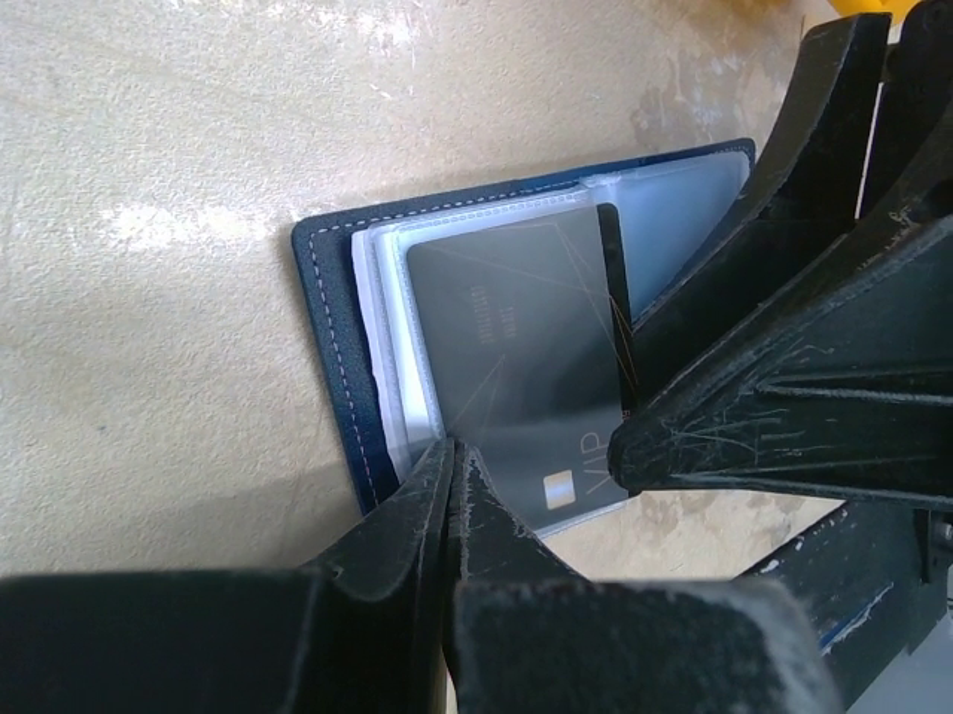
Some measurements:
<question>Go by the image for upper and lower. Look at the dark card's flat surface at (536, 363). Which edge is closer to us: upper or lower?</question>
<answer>the upper edge</answer>
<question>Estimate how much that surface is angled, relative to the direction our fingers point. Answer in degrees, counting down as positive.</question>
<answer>-33</answer>
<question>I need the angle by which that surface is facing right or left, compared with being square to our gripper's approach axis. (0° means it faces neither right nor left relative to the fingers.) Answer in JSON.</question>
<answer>{"direction": "right", "degrees": 21}</answer>
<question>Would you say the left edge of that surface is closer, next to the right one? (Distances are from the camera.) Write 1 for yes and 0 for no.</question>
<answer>1</answer>
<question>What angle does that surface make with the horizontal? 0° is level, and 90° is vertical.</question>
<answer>19°</answer>
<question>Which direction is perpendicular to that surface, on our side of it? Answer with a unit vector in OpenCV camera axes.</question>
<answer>x=0.30, y=0.24, z=-0.92</answer>
